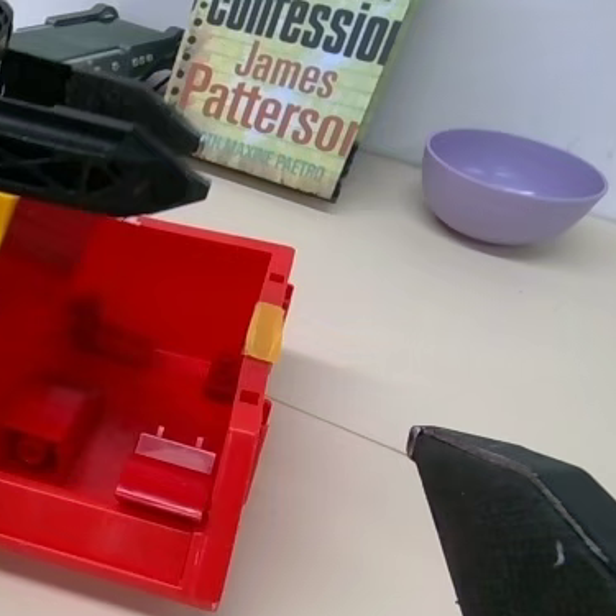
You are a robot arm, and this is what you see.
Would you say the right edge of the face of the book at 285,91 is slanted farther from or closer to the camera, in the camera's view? closer
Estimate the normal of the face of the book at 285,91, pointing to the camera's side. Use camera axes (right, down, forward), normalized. [-0.18, 0.05, -0.98]
